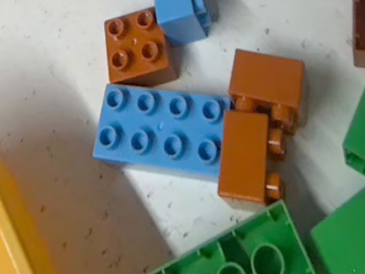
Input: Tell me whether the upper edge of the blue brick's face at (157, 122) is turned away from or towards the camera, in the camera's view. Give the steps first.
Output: Normal (right, down, forward): x=-0.25, y=-0.23, z=-0.94
Result: away from the camera
